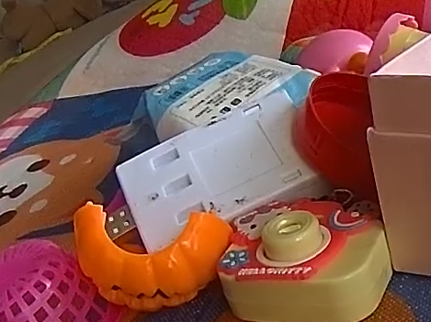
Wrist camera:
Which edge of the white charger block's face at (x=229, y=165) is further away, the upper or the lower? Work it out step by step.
Normal (right, down, forward): x=-0.16, y=-0.63, z=-0.76
Result: The upper edge.
